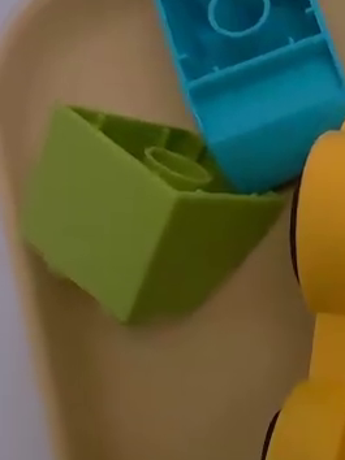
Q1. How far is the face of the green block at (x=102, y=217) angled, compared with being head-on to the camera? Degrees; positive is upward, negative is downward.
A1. -5

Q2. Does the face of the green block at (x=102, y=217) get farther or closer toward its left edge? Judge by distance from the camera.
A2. farther

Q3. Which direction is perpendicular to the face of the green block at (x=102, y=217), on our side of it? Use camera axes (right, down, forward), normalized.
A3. (-0.71, 0.06, -0.71)

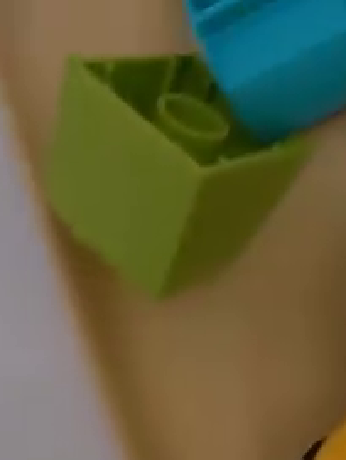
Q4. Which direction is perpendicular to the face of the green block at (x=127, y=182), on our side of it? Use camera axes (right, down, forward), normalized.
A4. (-0.67, 0.27, -0.70)

